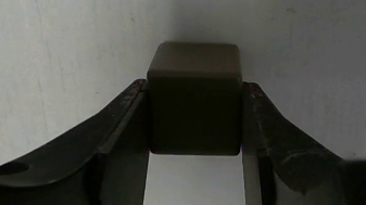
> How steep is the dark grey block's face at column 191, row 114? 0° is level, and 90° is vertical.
4 degrees
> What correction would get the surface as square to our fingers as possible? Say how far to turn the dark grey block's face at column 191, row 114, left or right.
Turn it 2 degrees right
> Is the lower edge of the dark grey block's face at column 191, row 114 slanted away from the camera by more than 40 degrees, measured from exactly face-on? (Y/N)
N
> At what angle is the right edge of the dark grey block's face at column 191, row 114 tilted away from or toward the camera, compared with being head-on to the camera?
5 degrees toward
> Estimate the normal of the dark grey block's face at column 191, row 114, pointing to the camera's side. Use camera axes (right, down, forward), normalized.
[-0.10, 0.44, -0.89]
